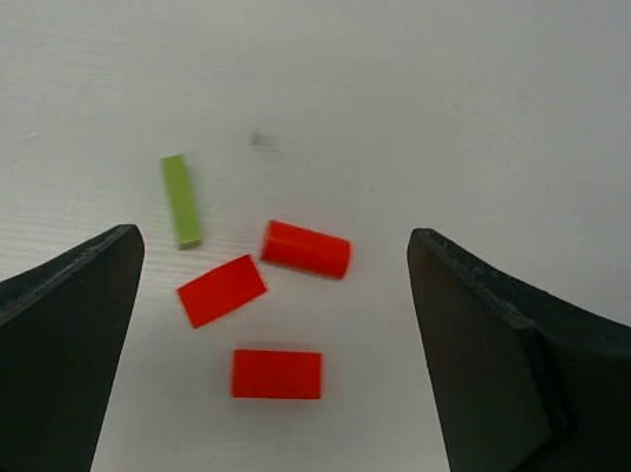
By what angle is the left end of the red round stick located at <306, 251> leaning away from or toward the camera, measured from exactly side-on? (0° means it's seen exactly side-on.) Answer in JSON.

{"direction": "toward", "degrees": 12}

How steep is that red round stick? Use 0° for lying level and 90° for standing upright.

1 degree

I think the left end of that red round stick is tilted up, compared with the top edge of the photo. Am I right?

yes

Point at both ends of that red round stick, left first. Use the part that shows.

<264, 239> and <349, 262>

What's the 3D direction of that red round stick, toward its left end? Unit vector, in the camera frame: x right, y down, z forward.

x=-0.94, y=-0.25, z=-0.21

